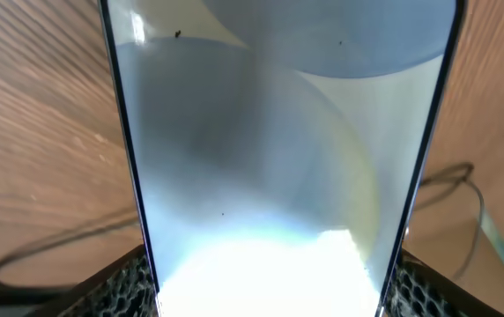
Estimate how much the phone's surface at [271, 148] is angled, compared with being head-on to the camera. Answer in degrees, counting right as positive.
-2

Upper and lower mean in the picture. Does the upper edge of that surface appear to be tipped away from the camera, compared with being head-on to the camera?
no

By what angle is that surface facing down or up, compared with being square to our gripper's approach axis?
5 degrees up

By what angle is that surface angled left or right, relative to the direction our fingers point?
1 degree left

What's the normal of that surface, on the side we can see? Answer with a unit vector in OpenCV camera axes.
x=-0.10, y=0.36, z=-0.93

